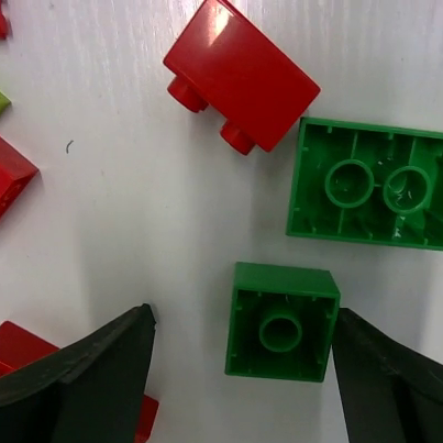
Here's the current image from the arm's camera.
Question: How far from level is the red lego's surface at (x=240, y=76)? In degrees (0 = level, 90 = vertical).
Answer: 1 degree

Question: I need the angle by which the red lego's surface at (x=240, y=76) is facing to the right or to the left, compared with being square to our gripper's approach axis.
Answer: 0 degrees

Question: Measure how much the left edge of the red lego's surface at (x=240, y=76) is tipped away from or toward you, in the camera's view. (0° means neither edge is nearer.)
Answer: away by 2 degrees

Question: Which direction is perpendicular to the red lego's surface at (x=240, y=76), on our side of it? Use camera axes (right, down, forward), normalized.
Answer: [-0.08, 0.27, -0.96]

